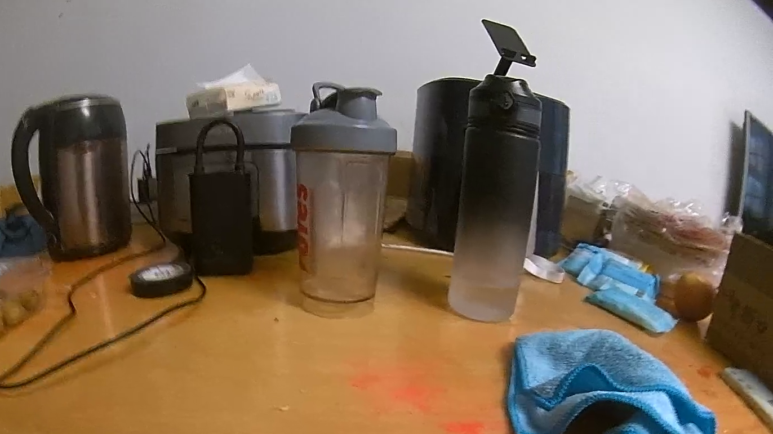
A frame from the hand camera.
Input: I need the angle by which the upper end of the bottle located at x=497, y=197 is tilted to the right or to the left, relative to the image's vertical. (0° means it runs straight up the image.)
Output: 6° right
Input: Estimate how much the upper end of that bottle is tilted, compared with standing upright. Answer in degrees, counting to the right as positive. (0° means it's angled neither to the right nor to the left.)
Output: -1
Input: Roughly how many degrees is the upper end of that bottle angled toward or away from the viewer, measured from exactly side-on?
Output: 9° toward
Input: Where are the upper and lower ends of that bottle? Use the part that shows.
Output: x=505, y=76 and x=478, y=320
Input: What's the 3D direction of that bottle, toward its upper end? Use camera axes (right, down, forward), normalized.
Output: x=0.06, y=-0.97, z=-0.22
